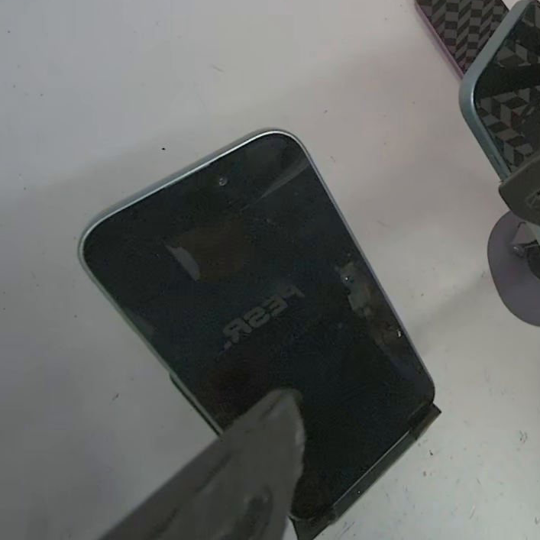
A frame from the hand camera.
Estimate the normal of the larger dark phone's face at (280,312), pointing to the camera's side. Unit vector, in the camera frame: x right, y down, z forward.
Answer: [0.22, 0.34, -0.92]
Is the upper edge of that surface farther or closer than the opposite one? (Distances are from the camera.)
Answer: Closer.
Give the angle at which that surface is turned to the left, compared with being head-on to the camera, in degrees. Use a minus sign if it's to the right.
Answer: -15
